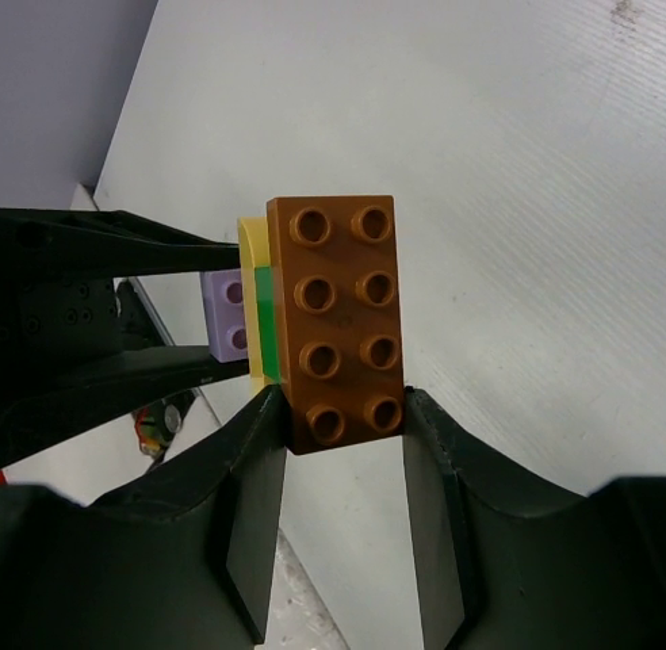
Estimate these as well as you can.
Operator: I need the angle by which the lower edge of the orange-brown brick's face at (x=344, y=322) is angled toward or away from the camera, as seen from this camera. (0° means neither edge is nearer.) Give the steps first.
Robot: Normal (right, down, forward): [0.20, 0.08, -0.98]
Result: Away by 5°.
